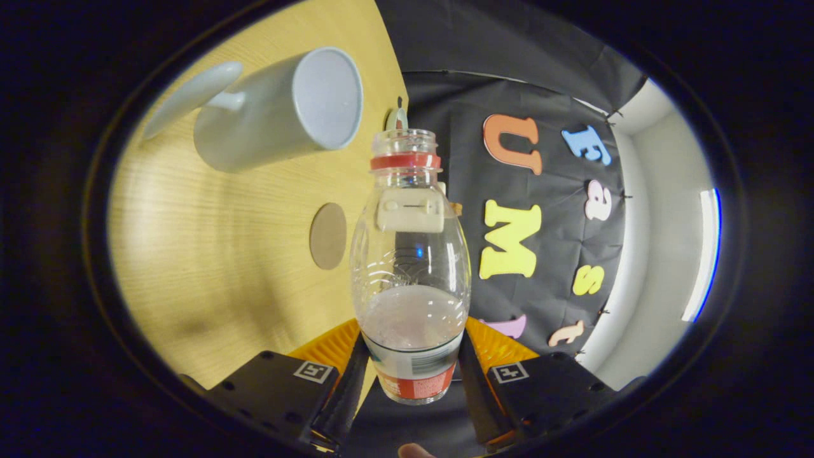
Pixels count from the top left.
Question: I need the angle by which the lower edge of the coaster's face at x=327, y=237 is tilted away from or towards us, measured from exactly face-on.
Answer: 5 deg away.

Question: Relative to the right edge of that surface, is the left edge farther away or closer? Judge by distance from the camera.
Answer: Closer.

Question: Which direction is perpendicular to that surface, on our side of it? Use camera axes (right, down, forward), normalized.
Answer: [0.98, 0.04, -0.20]

